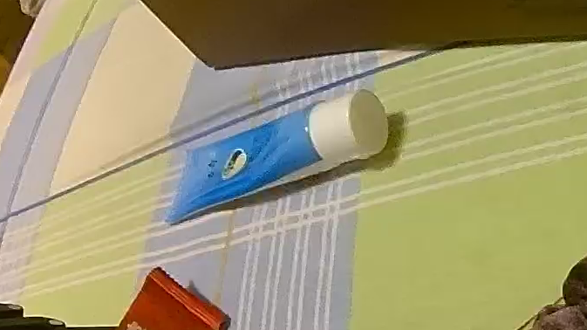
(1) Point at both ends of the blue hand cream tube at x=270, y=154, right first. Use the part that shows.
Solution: x=385, y=113 and x=158, y=198
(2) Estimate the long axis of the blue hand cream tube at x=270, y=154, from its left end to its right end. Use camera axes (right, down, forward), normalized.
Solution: x=0.63, y=-0.20, z=-0.75
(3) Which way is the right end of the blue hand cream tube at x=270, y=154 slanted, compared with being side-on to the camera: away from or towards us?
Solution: Towards
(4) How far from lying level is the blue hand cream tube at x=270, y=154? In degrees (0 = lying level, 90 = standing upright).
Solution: 11°
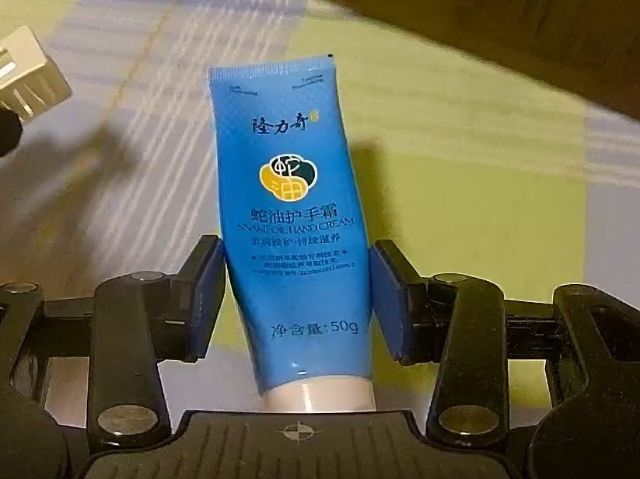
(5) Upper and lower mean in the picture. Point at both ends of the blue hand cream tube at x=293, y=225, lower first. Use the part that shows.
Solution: x=319, y=390 and x=267, y=58
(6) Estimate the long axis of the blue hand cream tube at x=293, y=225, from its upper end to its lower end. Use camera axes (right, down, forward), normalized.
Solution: x=0.16, y=0.87, z=-0.47
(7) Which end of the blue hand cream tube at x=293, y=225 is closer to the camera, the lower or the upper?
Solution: Lower
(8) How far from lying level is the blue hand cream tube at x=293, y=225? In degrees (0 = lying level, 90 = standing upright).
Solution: 4°
